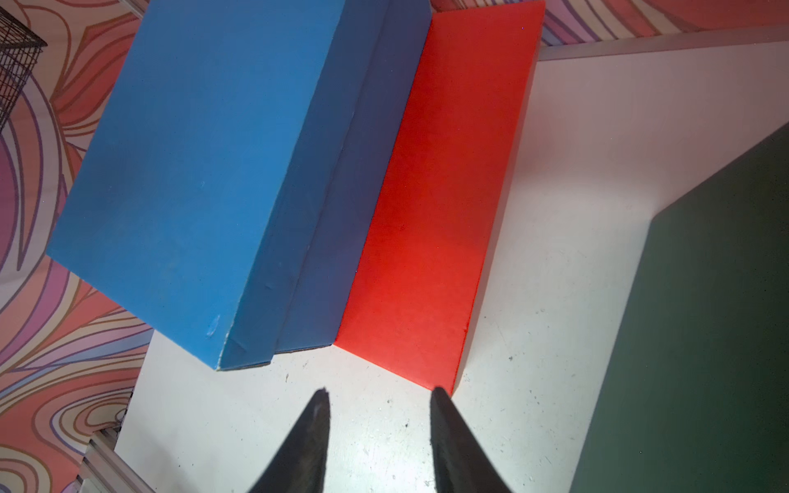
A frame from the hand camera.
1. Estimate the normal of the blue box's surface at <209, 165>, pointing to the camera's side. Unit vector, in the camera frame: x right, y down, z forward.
(-0.31, -0.24, -0.92)
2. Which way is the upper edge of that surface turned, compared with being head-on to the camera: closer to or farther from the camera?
farther
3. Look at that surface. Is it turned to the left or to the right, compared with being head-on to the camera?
left
